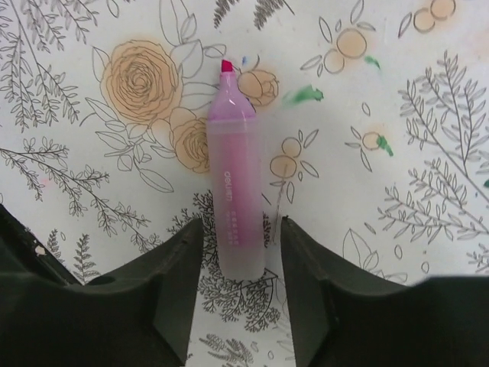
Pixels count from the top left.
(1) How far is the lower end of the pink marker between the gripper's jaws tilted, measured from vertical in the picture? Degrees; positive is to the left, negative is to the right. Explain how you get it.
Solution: Ends: lower (242, 280); upper (226, 60)
Result: -4
